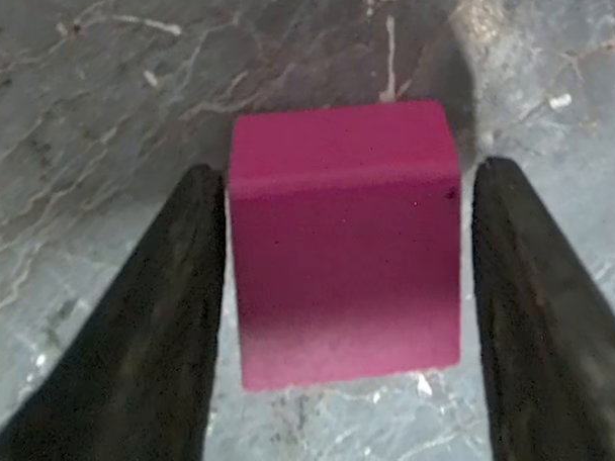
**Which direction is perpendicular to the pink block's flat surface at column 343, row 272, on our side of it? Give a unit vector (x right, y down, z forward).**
(0.03, 0.64, -0.77)

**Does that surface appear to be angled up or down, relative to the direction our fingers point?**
Up.

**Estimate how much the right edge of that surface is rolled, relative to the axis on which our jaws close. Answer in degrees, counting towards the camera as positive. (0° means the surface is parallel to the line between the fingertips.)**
-4

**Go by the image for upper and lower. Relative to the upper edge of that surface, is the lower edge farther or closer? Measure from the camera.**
Farther.

